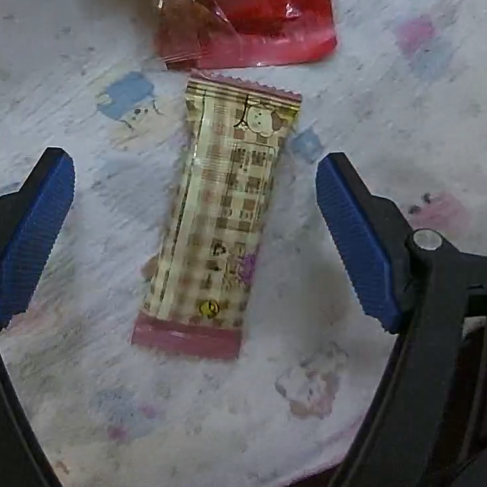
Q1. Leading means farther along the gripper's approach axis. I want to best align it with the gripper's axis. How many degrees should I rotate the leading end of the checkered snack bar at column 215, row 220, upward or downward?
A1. turn it downward by 63 deg

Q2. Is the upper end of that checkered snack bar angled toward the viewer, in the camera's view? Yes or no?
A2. yes

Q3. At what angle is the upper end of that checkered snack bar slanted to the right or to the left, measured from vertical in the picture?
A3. to the right by 12 deg

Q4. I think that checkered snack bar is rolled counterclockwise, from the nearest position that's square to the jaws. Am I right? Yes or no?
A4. no

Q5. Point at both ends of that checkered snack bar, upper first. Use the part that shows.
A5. column 242, row 81 and column 184, row 356

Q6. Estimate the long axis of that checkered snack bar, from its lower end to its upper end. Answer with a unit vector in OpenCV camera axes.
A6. [0.19, -0.95, -0.23]

